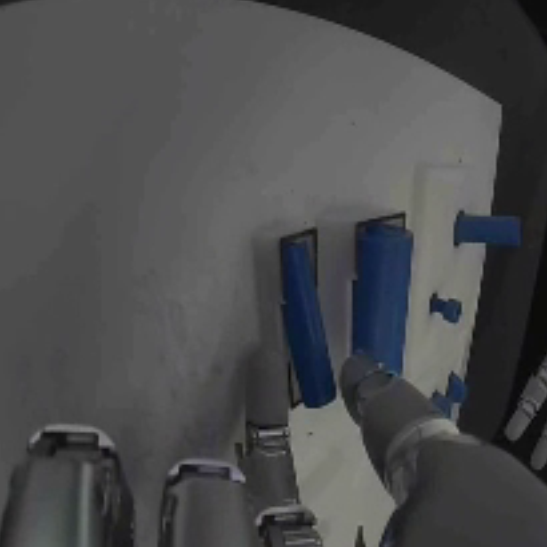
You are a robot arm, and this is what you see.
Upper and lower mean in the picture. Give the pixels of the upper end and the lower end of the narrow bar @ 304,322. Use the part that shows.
291,235 and 317,407
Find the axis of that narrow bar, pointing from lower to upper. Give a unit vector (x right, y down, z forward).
x=-0.20, y=-0.98, z=-0.02
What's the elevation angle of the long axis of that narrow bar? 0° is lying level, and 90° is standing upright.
15°
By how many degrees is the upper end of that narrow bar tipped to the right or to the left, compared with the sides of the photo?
to the left by 9°
